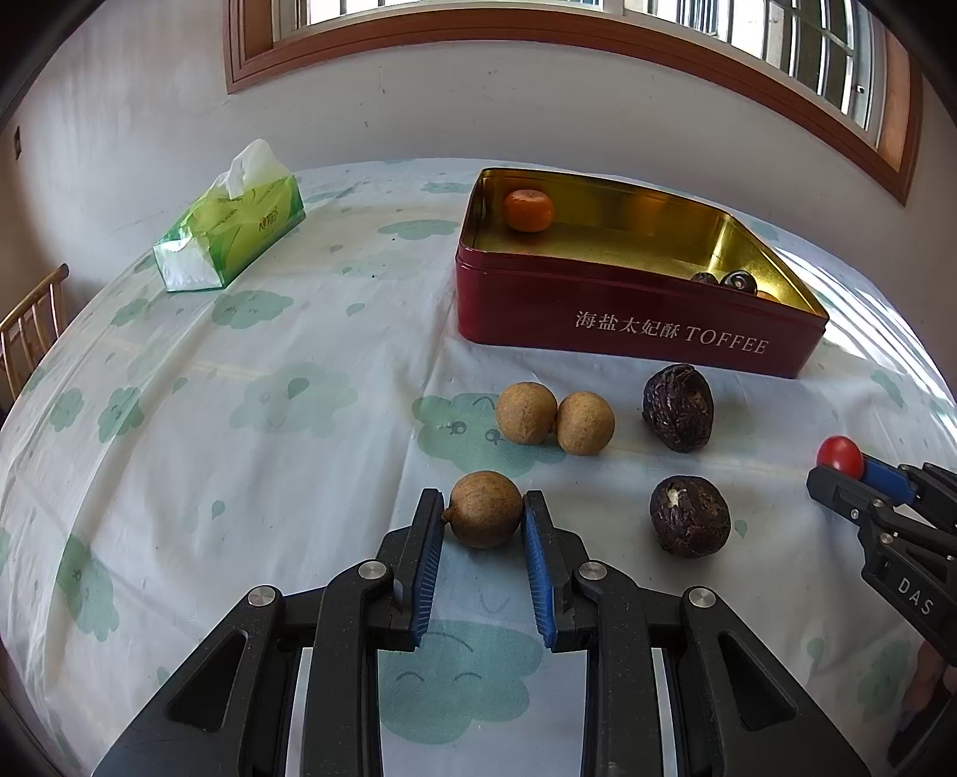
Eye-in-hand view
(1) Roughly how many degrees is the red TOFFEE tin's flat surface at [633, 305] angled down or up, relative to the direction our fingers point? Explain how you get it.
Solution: Normal (right, down, forward): (-0.08, 0.71, -0.70)
Fingers: (0.00, -0.22, 0.97)
Result: 33 degrees down.
